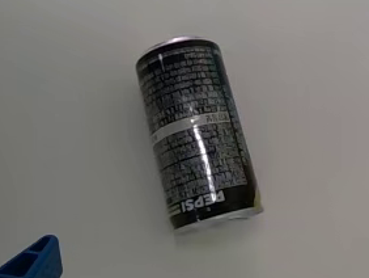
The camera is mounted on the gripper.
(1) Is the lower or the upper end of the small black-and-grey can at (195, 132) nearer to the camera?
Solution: The lower end.
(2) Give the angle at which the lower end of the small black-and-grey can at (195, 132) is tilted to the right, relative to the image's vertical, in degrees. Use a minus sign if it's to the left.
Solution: 14
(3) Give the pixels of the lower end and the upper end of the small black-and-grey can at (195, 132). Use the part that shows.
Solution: (219, 225) and (171, 41)
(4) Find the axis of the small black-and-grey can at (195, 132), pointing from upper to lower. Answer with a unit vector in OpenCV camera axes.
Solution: [0.24, 0.93, -0.27]
